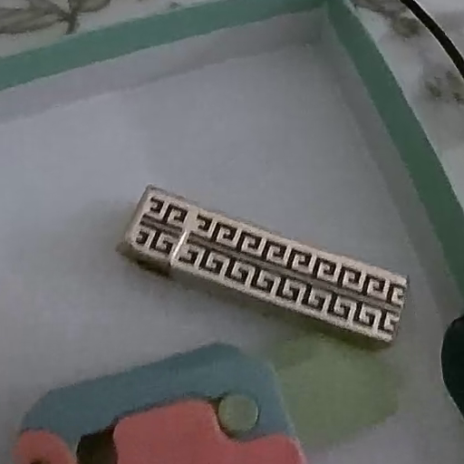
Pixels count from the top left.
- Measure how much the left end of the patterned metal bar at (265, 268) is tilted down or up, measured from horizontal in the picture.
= Up by 19°
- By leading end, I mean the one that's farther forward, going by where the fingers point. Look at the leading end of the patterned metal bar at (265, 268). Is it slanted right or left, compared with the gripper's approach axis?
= Left
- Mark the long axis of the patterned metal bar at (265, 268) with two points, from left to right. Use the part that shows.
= (129, 220) and (402, 312)
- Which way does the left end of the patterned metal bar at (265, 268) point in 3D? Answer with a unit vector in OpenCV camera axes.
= [-0.94, -0.33, 0.10]
